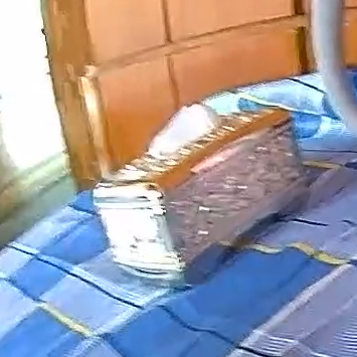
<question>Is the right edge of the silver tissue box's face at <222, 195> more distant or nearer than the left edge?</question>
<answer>more distant</answer>
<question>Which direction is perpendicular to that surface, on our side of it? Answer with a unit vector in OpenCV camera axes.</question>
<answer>[0.52, -0.02, -0.85]</answer>
